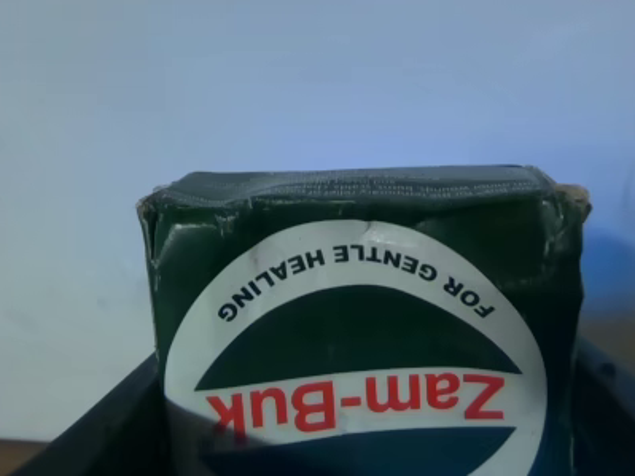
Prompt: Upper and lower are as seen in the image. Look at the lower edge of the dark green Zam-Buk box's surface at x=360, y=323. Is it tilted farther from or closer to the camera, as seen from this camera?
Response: farther

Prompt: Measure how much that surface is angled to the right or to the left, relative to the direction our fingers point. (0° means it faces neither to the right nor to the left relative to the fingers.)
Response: 0°

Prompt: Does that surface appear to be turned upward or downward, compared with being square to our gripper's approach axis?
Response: up

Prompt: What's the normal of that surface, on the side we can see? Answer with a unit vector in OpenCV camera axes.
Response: [-0.06, 0.23, -0.97]

